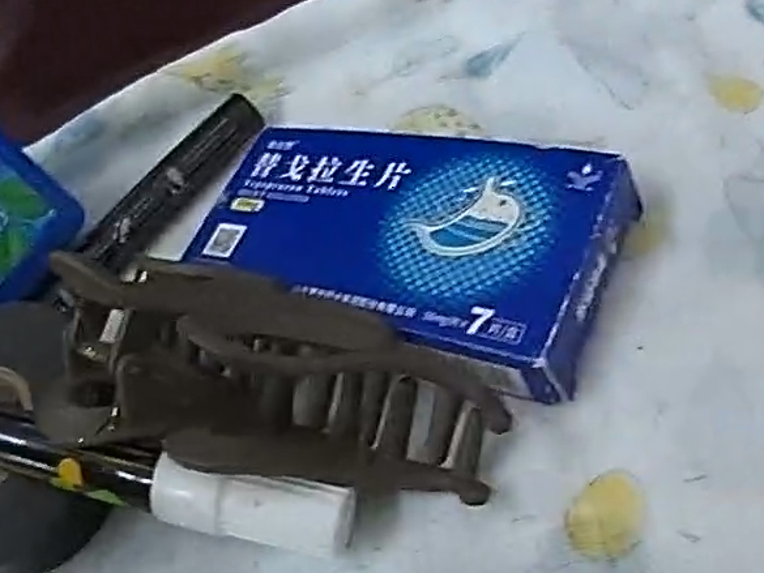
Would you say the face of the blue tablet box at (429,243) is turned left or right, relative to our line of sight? Left.
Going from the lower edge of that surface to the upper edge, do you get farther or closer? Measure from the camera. Farther.
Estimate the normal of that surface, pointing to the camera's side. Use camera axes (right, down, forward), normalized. (-0.39, -0.56, -0.73)
